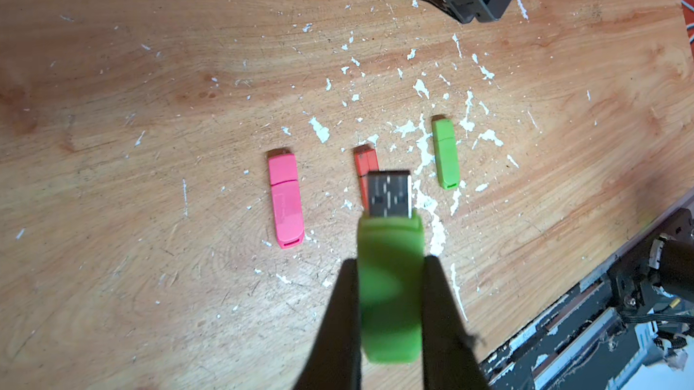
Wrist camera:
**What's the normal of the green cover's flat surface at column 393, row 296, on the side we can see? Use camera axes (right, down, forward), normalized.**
x=-0.13, y=0.29, z=-0.95

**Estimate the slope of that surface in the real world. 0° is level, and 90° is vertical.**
27 degrees

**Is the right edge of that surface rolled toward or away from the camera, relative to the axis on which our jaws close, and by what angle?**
1 degree away

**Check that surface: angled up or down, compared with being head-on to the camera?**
down

